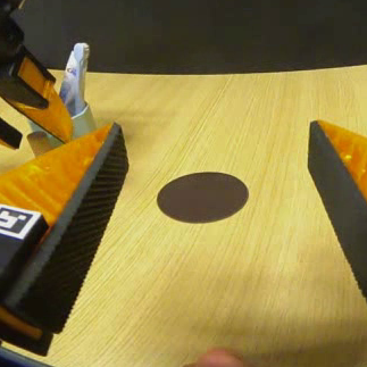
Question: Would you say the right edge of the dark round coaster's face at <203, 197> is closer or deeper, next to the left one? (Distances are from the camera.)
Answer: Closer.

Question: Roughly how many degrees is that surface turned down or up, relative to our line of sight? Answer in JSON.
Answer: {"direction": "up", "degrees": 43}

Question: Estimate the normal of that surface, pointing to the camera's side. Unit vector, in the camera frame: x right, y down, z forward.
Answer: (-0.17, -0.70, -0.69)

